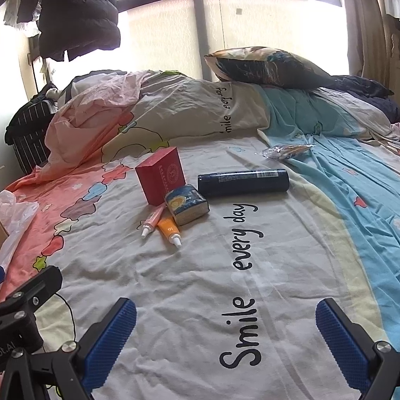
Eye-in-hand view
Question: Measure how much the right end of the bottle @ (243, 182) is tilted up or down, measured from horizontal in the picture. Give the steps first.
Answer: Ends: right (289, 178); left (197, 188)
Result: Up by 6 degrees

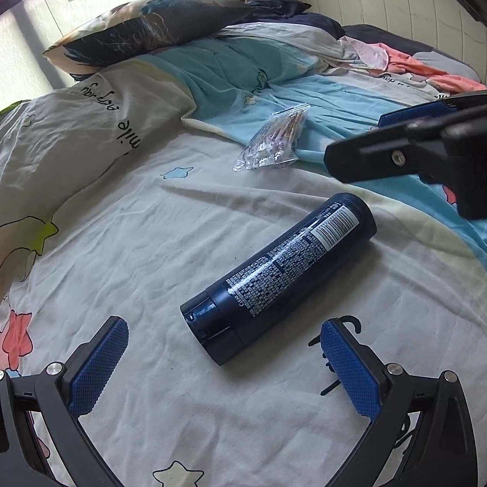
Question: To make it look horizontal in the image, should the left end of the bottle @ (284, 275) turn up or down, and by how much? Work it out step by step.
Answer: Ends: left (198, 340); right (365, 203)
Result: Turn it up by 40 degrees

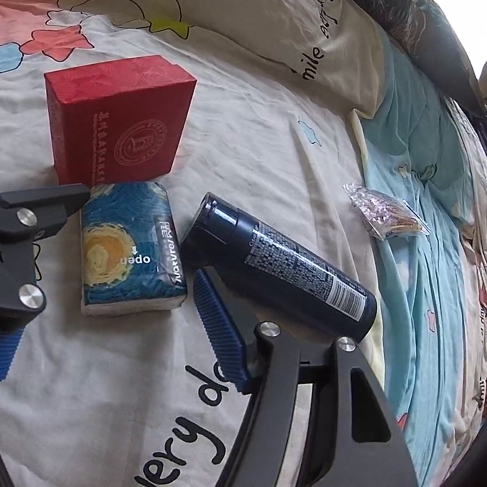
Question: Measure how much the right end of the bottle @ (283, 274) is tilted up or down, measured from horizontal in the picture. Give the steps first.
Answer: Ends: right (369, 329); left (191, 219)
Result: Down by 32 degrees

